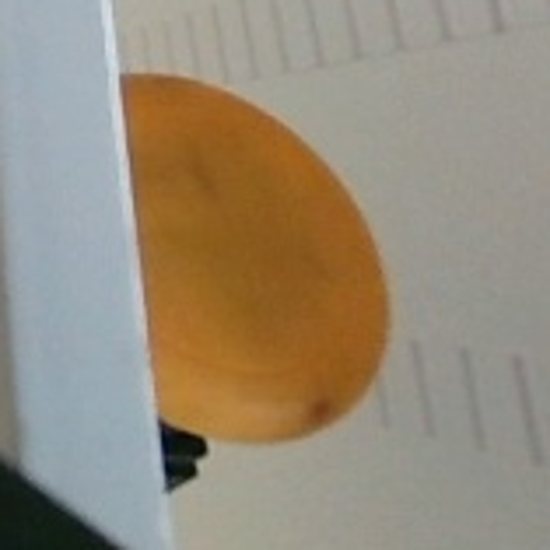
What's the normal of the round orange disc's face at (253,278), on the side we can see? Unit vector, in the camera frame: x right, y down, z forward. x=0.38, y=-0.22, z=-0.90
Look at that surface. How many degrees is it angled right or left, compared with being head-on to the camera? Right by 22 degrees
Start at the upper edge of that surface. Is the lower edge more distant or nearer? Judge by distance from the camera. Nearer
